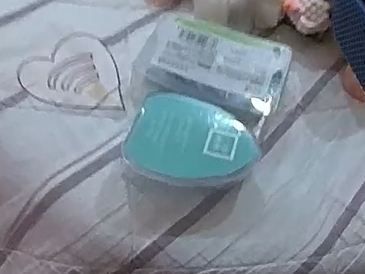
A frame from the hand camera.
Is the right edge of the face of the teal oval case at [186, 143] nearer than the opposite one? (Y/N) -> N
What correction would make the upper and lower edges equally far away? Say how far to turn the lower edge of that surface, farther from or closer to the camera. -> turn it 25 deg farther from the camera
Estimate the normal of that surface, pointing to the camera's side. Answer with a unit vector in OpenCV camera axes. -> (0.16, -0.42, -0.89)
